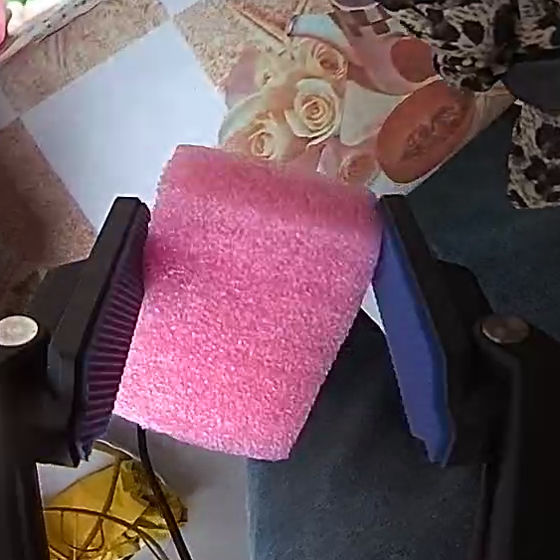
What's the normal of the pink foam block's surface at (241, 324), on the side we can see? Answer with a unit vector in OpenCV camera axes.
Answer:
(-0.05, 0.52, -0.85)
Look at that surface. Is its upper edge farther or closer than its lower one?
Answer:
Closer
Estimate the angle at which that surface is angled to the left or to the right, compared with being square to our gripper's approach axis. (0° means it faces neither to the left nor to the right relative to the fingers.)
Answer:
To the left by 5 degrees
